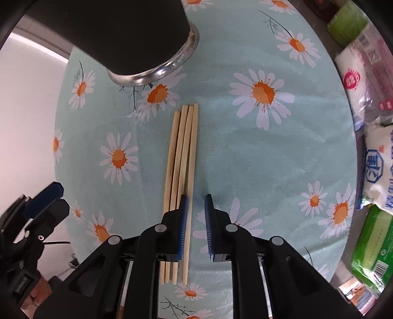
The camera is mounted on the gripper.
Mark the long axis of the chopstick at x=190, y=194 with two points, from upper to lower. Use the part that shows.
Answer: x=195, y=102 and x=185, y=284
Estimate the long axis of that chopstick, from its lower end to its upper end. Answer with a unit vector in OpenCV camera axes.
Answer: (0.06, -1.00, -0.03)
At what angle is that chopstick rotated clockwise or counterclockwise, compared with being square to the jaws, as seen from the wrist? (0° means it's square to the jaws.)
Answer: Clockwise by 4 degrees.
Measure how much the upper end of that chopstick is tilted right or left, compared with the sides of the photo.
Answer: Right by 3 degrees.
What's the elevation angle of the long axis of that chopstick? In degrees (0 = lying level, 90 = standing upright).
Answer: 1 degree.
